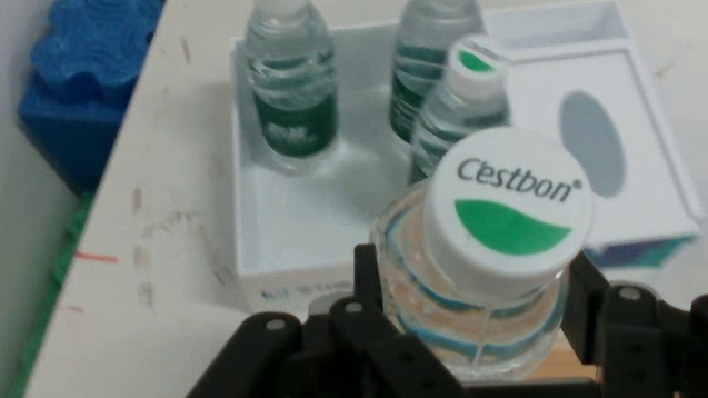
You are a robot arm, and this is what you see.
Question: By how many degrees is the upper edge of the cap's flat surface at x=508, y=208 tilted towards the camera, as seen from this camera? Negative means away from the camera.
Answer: -28

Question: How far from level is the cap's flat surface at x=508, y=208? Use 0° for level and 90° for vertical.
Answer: 3°

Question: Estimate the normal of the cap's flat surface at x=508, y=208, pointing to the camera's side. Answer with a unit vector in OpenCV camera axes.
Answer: [-0.05, -0.47, -0.88]

